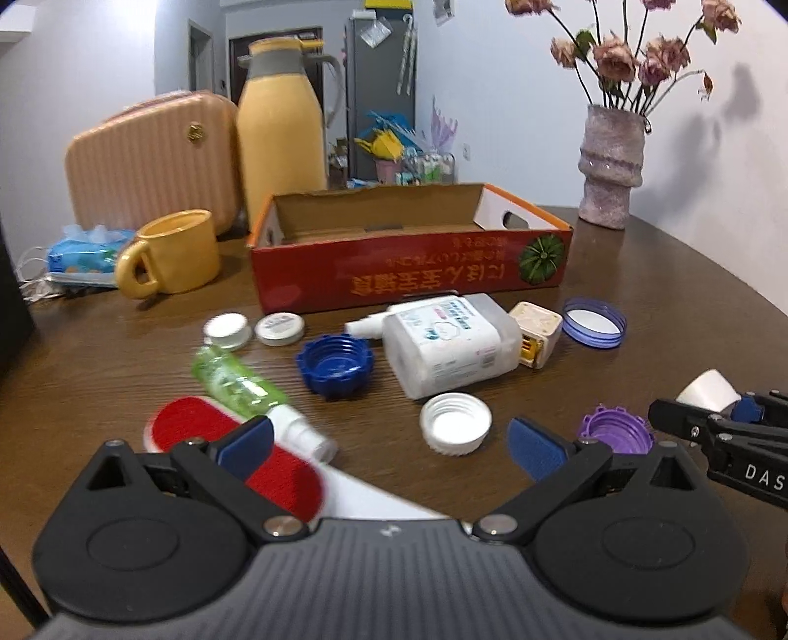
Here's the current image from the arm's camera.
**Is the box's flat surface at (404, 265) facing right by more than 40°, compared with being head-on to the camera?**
No.

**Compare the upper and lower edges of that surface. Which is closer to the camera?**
Upper.

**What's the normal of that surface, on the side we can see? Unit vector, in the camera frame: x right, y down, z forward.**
[0.23, 0.56, -0.79]

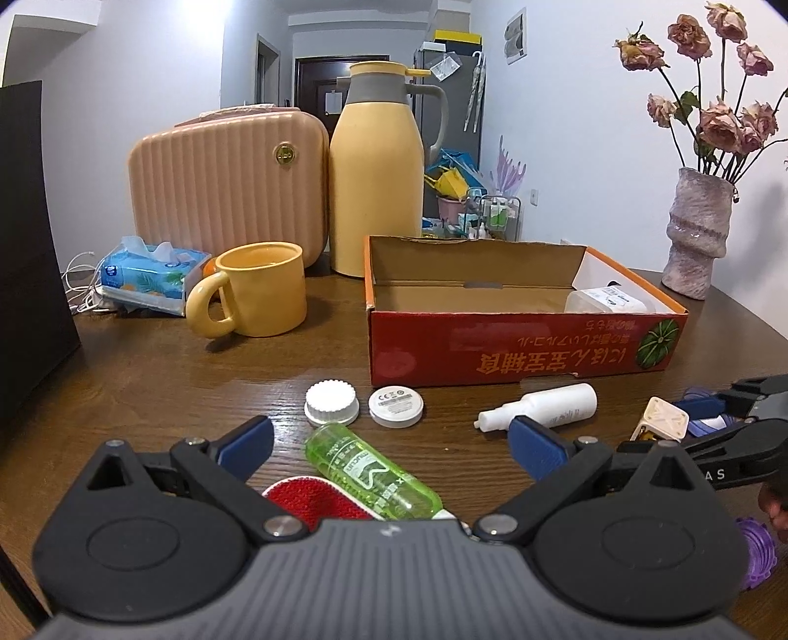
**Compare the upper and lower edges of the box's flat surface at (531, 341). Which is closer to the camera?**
Upper.

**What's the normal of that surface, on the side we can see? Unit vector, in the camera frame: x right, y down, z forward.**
[0.08, 0.50, -0.86]

